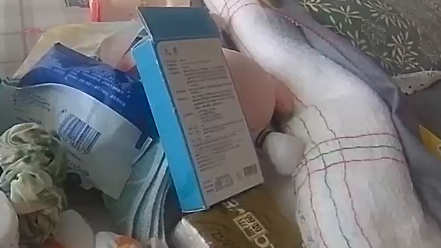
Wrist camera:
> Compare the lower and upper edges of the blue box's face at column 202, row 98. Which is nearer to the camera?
lower
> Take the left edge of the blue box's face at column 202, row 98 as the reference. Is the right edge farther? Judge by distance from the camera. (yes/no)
yes
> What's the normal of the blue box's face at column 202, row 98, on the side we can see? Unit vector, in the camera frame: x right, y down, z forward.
(0.72, -0.28, -0.64)
